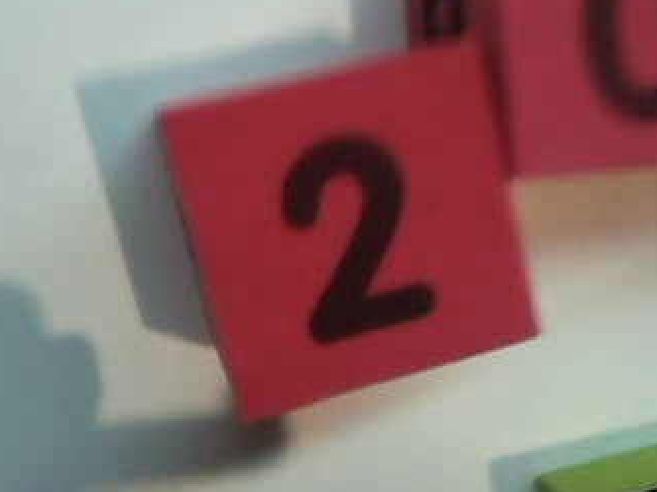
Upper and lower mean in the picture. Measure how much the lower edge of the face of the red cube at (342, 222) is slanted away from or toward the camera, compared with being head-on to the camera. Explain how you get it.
Normal (right, down, forward): (0.22, 0.07, -0.97)
Result: 2 deg away from the camera.
